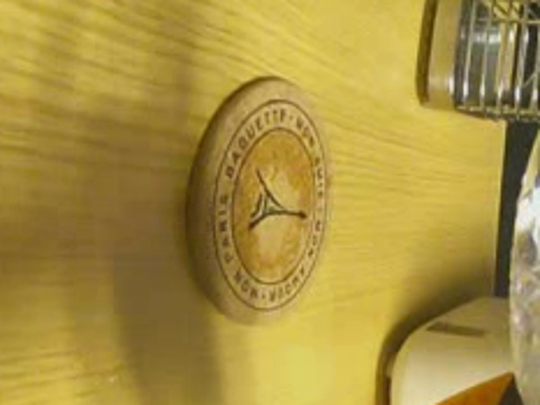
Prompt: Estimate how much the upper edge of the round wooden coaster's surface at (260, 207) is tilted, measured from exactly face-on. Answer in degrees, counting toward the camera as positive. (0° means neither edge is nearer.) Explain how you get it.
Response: Normal (right, down, forward): [0.85, 0.07, -0.52]
Result: 8

